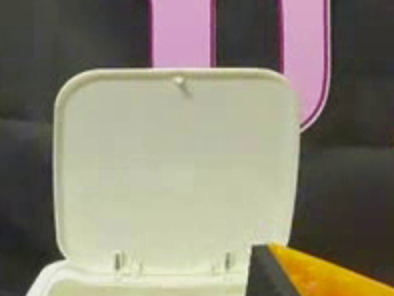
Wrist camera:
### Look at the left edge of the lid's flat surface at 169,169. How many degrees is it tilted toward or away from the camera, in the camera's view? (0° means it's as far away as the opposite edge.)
2 degrees toward the camera.

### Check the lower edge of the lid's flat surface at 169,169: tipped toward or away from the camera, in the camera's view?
Away from the camera.

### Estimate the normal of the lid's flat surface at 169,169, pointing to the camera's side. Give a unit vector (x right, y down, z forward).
[0.08, 0.26, -0.96]

